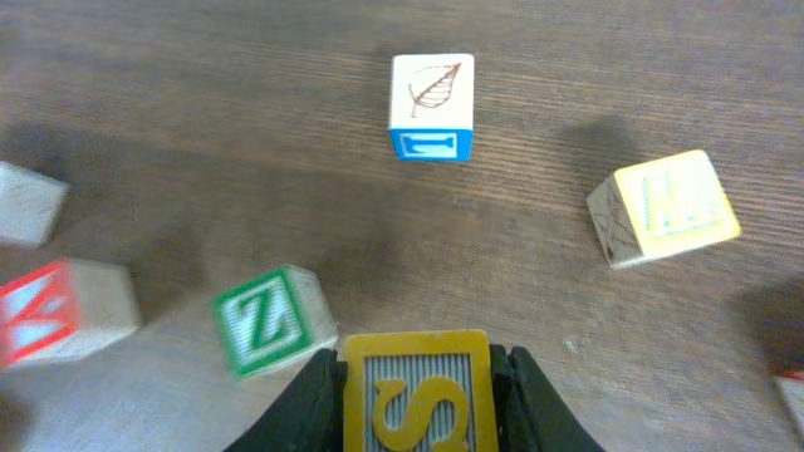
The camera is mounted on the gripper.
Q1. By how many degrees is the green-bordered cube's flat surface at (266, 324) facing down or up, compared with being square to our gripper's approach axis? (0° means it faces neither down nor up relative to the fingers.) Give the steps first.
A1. Normal (right, down, forward): x=-0.12, y=-0.23, z=-0.97
Fingers: x=0.00, y=-0.42, z=0.91
Result: Up by 38°

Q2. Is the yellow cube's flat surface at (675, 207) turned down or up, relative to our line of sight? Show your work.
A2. Normal (right, down, forward): x=-0.14, y=-0.16, z=-0.98
Result: Up

